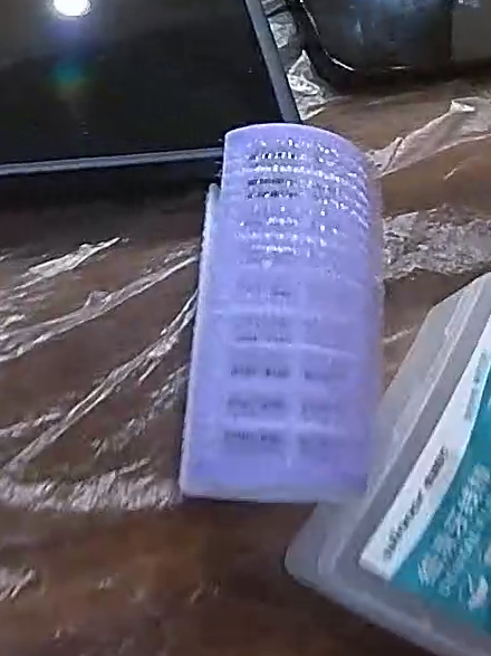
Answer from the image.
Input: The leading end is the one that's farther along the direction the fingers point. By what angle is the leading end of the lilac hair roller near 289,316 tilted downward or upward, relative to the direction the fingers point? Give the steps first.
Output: Ends: upper 300,124; lower 274,505
Axis, lower to upper (right, down, forward): (0.08, -0.97, 0.23)
Fingers: (-0.05, -0.56, 0.83)
Result: up by 43°
